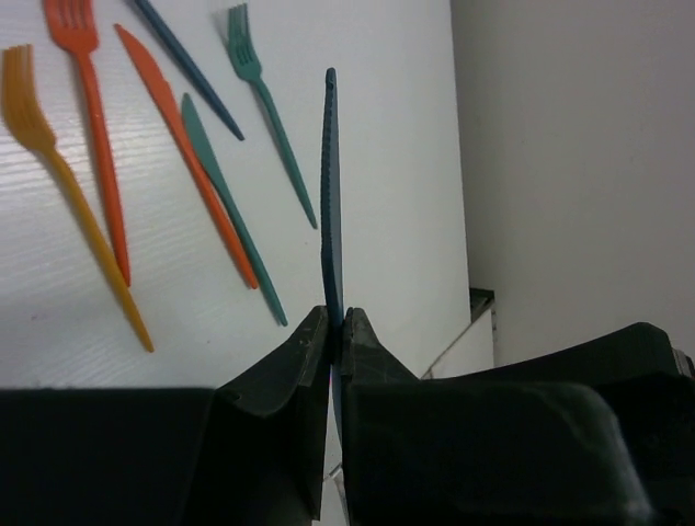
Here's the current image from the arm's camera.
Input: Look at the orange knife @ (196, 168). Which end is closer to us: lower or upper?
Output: upper
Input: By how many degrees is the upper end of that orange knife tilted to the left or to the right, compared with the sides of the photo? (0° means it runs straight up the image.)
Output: left by 26°
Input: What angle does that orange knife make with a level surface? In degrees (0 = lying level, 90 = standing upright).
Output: 1°
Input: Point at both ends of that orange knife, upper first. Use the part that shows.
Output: (125, 21) and (255, 288)
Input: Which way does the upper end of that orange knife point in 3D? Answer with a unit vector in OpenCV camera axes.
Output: [-0.30, -0.84, -0.46]
